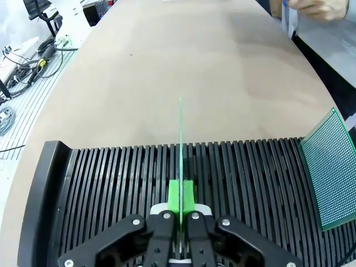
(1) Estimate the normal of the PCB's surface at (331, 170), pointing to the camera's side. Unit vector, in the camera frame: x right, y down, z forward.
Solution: [-0.99, -0.08, -0.13]
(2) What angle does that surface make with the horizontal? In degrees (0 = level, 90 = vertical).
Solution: 75°
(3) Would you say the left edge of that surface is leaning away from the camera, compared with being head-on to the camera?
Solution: yes
